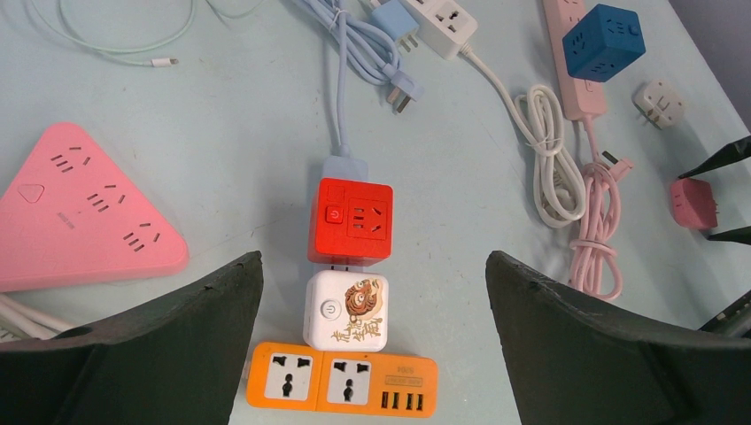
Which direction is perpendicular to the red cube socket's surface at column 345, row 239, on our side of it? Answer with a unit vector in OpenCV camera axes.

[0.25, -0.24, -0.94]

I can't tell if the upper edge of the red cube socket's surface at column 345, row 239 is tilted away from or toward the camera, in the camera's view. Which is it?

Away.

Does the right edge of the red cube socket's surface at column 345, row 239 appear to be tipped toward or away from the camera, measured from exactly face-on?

Away.

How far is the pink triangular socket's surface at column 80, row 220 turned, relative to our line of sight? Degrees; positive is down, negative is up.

-20

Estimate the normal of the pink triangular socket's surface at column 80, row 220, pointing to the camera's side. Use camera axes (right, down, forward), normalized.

[0.37, -0.35, -0.86]

